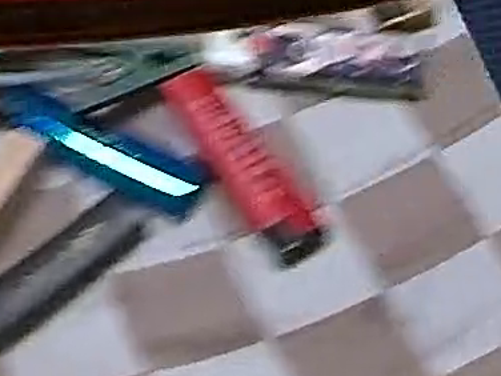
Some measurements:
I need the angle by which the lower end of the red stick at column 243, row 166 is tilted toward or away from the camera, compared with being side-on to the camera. 17° toward
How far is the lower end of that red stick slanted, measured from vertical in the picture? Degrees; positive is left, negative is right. -37
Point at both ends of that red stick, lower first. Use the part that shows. column 310, row 255 and column 177, row 75
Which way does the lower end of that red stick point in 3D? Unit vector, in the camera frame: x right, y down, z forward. [0.55, 0.79, -0.26]
